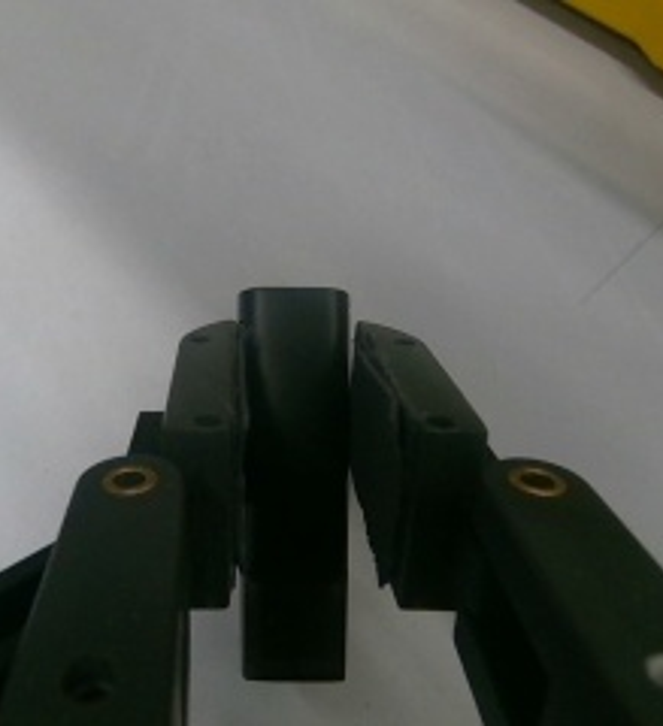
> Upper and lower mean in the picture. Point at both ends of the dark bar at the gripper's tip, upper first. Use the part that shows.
(291, 289) and (297, 680)
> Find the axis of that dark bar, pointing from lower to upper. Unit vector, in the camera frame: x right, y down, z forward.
[-0.02, -1.00, 0.05]
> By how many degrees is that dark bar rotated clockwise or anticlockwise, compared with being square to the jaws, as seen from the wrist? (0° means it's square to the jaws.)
1° anticlockwise.
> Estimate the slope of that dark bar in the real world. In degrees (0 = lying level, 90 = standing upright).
24°.
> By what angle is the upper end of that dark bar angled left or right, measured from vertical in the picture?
1° left.
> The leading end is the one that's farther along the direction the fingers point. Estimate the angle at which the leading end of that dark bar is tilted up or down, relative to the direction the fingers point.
69° up.
